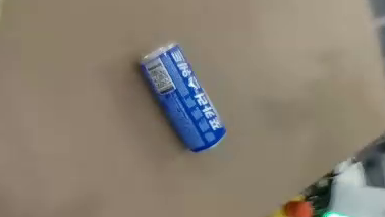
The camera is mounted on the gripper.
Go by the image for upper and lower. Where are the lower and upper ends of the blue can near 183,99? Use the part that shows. 210,148 and 156,49
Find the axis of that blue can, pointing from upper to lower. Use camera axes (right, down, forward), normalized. (0.47, 0.87, 0.18)
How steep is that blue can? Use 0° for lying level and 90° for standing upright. 5 degrees
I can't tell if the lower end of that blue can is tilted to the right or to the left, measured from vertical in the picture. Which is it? To the right
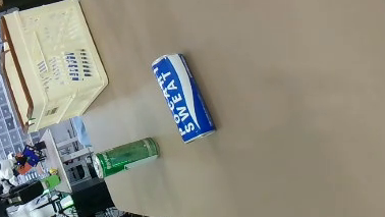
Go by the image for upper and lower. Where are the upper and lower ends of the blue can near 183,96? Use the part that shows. 165,55 and 199,137
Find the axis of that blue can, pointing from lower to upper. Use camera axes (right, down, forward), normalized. (-0.37, -0.92, 0.14)
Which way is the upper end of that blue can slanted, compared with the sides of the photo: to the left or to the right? To the left
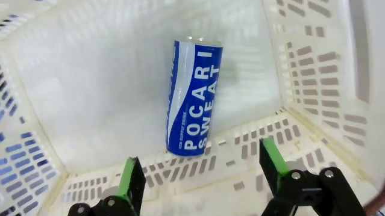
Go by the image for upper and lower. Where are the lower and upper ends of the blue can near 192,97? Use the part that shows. 184,156 and 199,38
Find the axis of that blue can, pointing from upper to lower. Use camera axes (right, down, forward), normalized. (-0.12, 0.91, 0.39)
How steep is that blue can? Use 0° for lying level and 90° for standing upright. 1 degree
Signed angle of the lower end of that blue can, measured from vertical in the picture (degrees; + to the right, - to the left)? -7
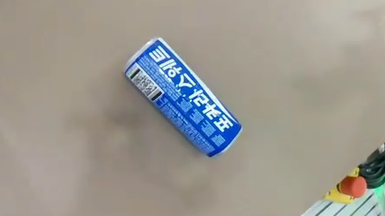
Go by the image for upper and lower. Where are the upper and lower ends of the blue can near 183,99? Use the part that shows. 139,50 and 227,148
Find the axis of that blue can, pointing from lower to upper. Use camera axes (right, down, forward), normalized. (-0.66, -0.73, -0.19)
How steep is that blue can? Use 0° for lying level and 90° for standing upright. 1 degree
